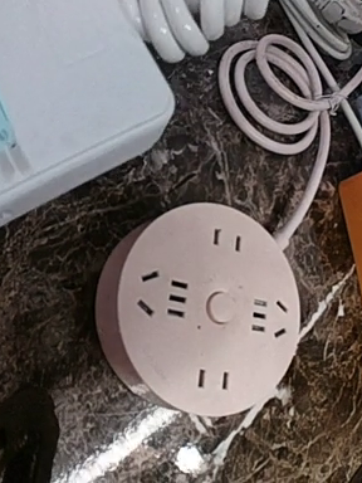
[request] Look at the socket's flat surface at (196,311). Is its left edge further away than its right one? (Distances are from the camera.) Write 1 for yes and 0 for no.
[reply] 0
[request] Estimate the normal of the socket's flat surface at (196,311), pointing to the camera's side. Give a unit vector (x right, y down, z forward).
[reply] (0.48, -0.21, -0.85)
